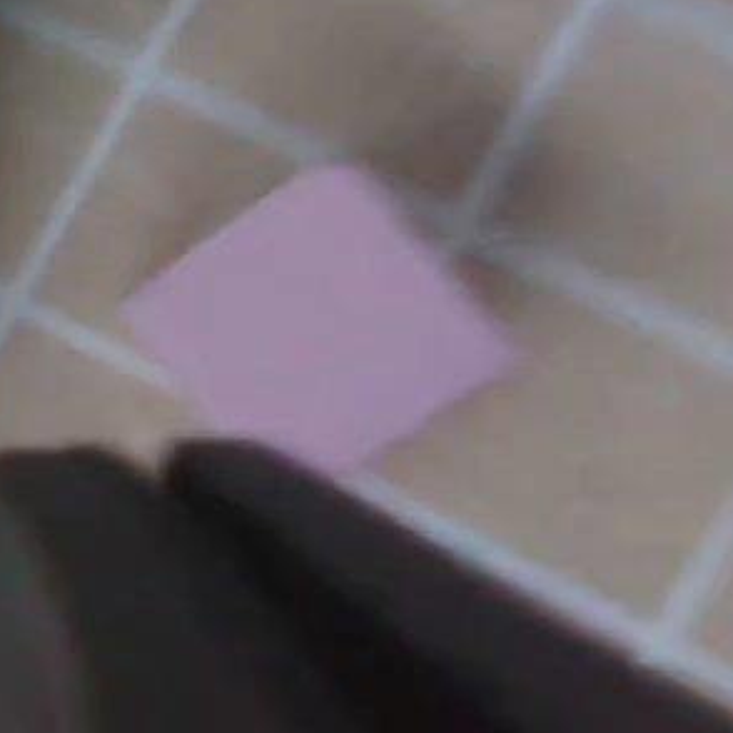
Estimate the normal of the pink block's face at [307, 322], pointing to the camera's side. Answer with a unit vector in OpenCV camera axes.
x=0.09, y=0.02, z=-1.00
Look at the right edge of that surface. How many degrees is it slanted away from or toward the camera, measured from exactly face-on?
4 degrees away
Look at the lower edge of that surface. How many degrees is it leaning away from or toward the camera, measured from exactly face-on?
0 degrees
